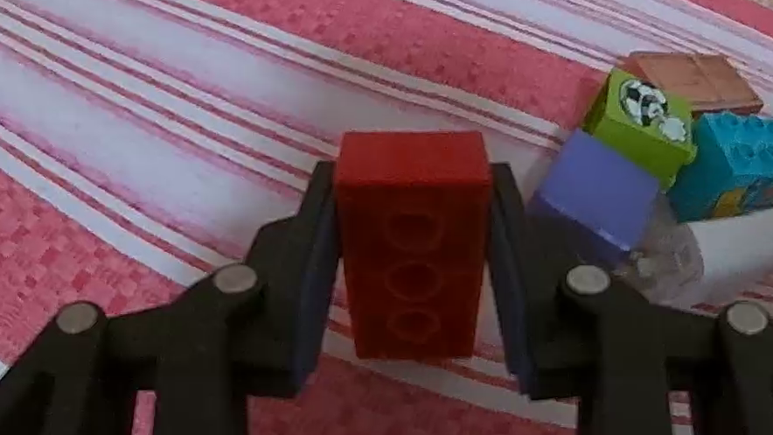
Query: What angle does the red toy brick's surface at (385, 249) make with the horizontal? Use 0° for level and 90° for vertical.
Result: 69°
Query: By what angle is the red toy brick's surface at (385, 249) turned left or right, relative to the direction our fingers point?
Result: 0°
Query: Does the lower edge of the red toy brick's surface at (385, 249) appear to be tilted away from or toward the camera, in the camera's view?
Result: away
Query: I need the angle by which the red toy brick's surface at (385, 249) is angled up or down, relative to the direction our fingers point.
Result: down by 3°
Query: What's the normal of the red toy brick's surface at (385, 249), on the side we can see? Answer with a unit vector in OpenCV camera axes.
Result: x=-0.02, y=0.60, z=-0.80
